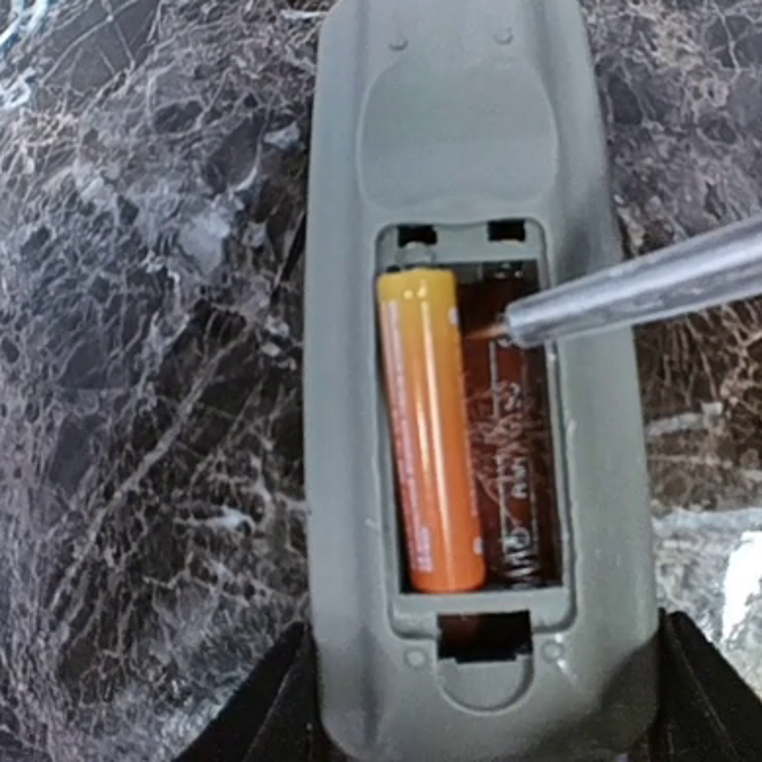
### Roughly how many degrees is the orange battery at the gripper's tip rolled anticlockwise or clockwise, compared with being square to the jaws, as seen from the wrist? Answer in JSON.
{"direction": "anticlockwise", "degrees": 8}

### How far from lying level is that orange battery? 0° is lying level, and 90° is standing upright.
4°

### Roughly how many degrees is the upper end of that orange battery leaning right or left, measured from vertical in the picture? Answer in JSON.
{"direction": "left", "degrees": 7}

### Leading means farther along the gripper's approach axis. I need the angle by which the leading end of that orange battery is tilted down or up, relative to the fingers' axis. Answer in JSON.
{"direction": "up", "degrees": 53}

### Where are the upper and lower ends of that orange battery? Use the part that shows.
column 411, row 269 and column 450, row 592

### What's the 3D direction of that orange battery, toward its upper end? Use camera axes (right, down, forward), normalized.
x=-0.10, y=-0.99, z=0.11

